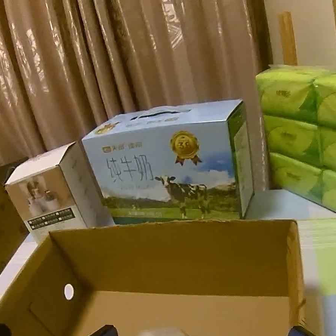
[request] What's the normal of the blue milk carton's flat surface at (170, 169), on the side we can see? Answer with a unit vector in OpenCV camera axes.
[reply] [-0.39, 0.44, -0.81]
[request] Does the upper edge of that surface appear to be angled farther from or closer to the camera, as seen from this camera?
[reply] Closer to the camera.
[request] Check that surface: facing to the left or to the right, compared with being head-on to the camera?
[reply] To the left.
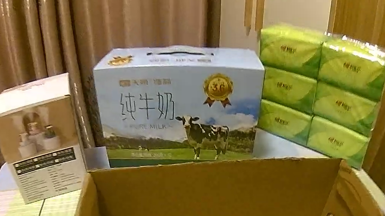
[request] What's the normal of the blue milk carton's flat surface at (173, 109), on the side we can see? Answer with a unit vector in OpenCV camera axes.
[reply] [-0.03, 0.41, -0.91]
